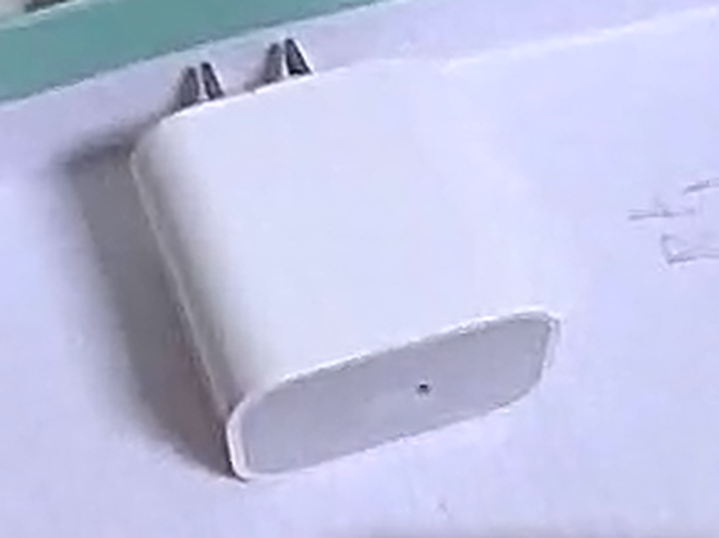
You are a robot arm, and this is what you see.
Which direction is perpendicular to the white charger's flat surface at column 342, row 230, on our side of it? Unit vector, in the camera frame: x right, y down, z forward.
(0.03, -0.52, -0.85)
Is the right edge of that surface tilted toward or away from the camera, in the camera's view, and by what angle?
away by 2°
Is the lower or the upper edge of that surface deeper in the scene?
upper
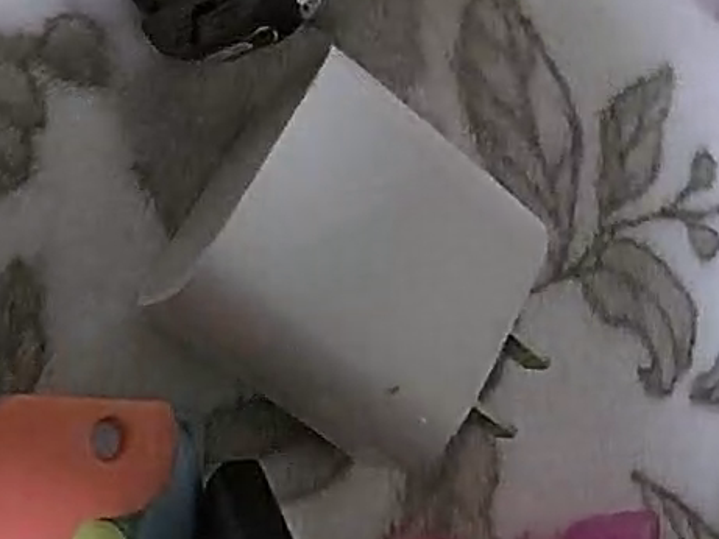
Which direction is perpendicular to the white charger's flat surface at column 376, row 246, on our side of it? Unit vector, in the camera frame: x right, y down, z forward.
(0.47, -0.12, -0.87)
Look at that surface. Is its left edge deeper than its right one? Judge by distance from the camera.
nope
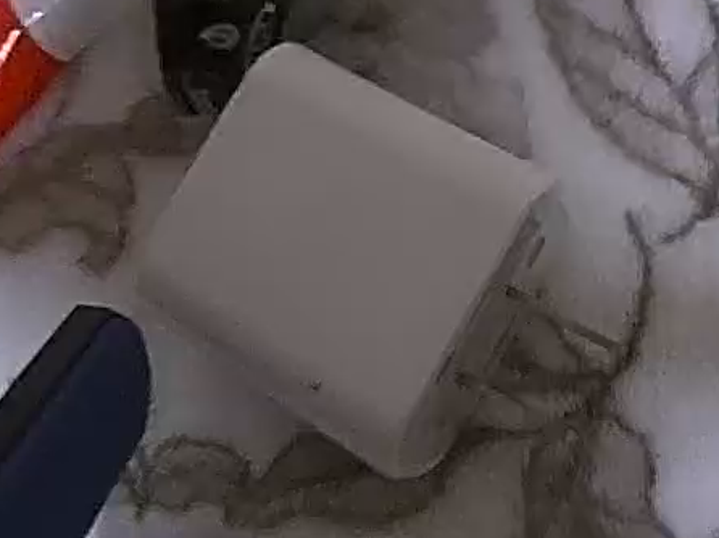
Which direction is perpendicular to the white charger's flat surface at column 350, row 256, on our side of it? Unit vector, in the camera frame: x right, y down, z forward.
(-0.34, -0.16, -0.93)
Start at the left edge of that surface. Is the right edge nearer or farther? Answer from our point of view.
nearer
